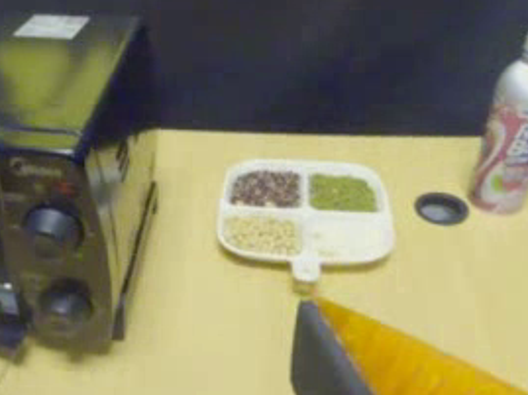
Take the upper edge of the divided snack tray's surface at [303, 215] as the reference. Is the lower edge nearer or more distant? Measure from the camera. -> nearer
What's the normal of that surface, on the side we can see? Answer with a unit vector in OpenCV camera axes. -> x=0.03, y=-0.80, z=-0.60
